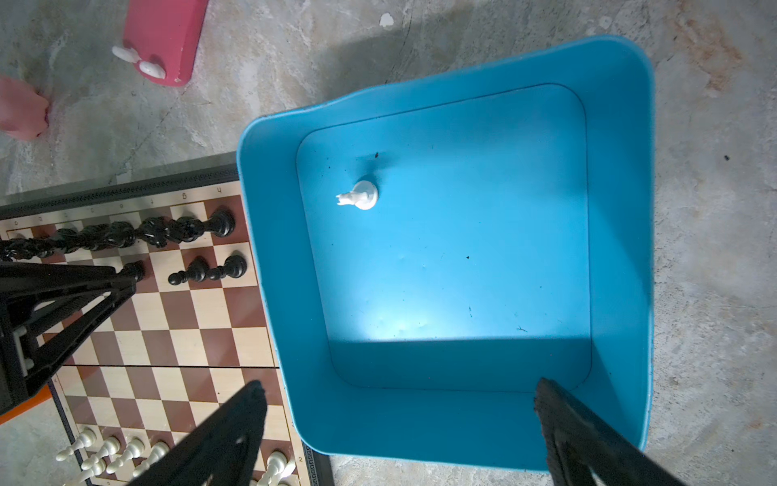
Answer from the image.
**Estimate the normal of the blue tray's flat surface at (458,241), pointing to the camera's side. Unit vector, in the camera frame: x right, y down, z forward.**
(-0.23, 0.20, -0.95)

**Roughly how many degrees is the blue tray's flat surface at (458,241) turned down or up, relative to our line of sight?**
down by 11 degrees

